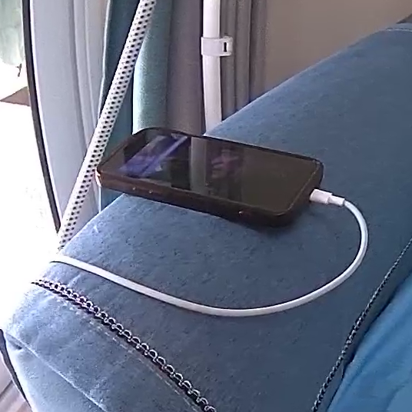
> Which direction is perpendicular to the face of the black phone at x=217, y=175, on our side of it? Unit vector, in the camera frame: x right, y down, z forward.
[-0.07, -0.82, -0.56]
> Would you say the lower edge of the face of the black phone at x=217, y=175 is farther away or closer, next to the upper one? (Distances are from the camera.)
closer
